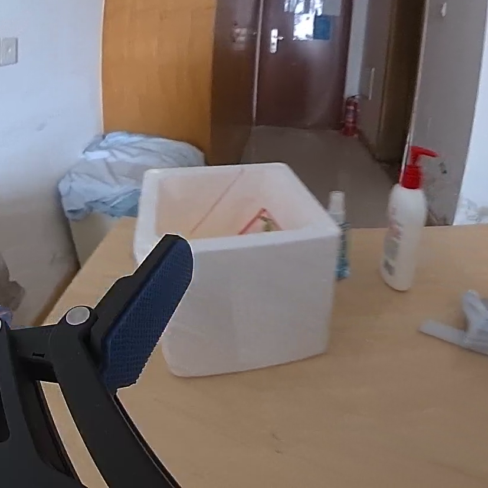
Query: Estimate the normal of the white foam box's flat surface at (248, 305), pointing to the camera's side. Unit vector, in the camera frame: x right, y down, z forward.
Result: x=0.19, y=0.54, z=-0.82
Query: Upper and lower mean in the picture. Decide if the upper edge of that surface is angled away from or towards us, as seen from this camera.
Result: towards
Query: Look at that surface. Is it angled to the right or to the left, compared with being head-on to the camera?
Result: right
